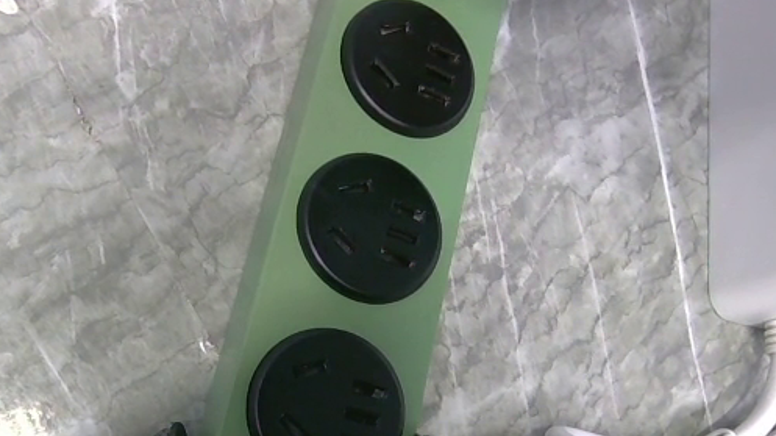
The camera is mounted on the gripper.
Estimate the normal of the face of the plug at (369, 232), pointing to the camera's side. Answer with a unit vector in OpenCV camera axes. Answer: x=0.40, y=-0.37, z=-0.84
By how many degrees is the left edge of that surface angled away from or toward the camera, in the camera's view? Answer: Toward by 24°.
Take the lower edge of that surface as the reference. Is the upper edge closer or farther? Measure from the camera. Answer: Farther.
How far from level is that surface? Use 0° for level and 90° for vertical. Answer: 2°.
